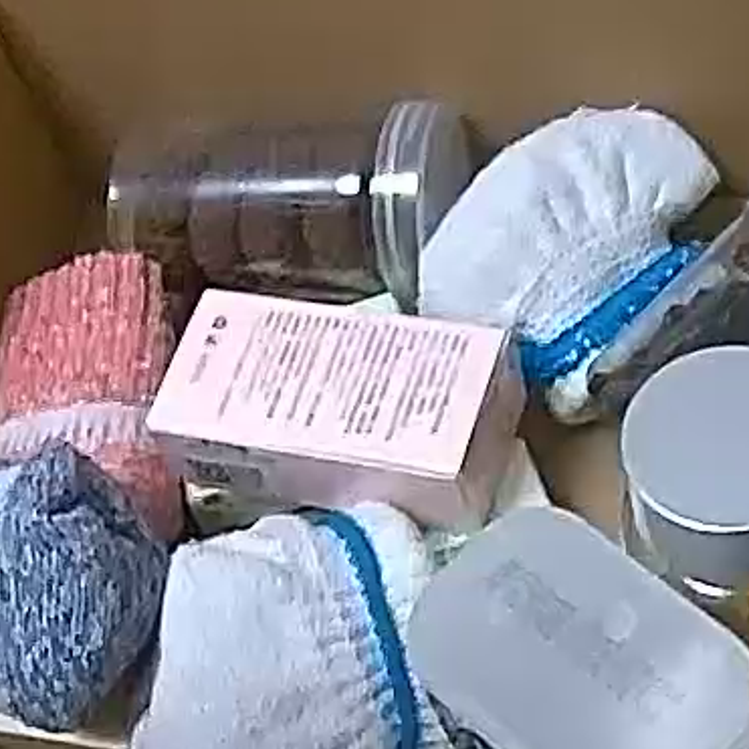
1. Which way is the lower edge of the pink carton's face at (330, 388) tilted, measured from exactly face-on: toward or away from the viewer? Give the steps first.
Normal (right, down, forward): [-0.25, -0.54, -0.80]
Result: toward
